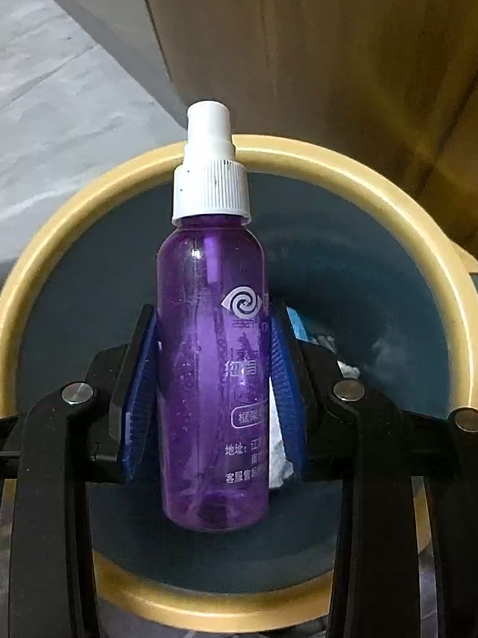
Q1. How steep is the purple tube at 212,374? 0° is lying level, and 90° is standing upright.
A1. 14 degrees

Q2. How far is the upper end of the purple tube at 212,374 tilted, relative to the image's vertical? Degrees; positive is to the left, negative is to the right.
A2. 1

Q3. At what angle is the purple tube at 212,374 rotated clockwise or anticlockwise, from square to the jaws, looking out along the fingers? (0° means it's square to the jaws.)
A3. anticlockwise by 1 degree

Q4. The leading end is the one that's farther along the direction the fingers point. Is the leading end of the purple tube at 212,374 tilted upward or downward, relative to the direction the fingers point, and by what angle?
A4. up by 62 degrees

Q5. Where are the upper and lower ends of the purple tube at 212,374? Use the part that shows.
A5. 211,214 and 214,531

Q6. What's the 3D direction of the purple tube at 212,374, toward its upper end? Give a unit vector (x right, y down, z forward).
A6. (-0.01, -1.00, -0.02)

